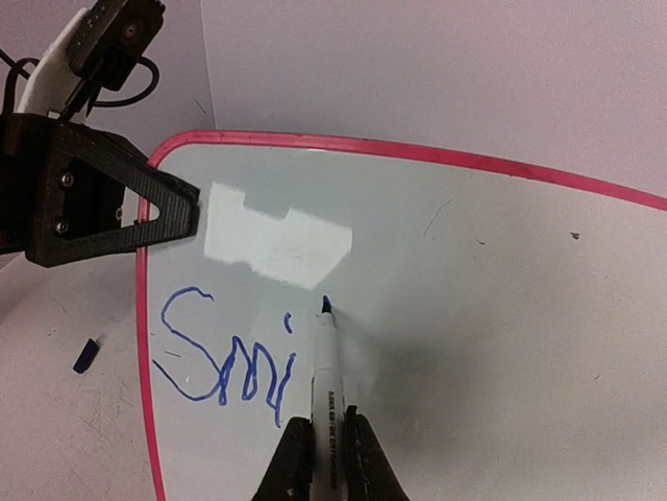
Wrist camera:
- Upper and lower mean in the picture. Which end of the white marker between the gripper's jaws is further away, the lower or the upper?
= the upper end
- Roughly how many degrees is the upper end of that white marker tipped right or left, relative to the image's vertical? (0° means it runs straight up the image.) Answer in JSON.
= {"direction": "left", "degrees": 1}
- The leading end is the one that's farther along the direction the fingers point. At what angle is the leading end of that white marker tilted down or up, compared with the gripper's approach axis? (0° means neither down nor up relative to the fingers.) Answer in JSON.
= {"direction": "down", "degrees": 4}
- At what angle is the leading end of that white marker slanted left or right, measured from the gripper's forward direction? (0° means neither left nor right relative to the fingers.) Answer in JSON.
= {"direction": "left", "degrees": 1}
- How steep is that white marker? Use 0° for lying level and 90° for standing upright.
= 19 deg
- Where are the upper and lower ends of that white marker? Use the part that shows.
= (325,296) and (330,500)
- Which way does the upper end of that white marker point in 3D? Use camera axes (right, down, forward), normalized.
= (-0.03, -0.37, 0.93)
